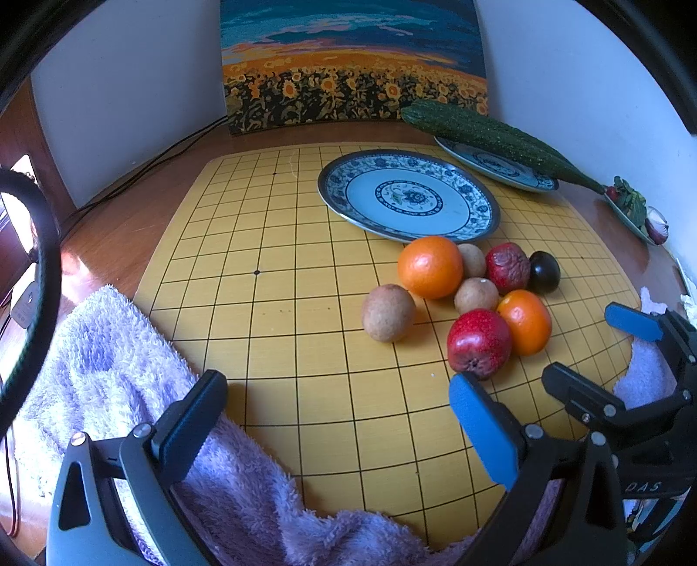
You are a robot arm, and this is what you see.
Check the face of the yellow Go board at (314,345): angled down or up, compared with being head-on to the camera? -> up
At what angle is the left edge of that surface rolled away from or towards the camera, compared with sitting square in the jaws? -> away from the camera by 1 deg
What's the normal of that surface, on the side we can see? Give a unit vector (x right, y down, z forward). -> (0.03, -0.65, -0.76)
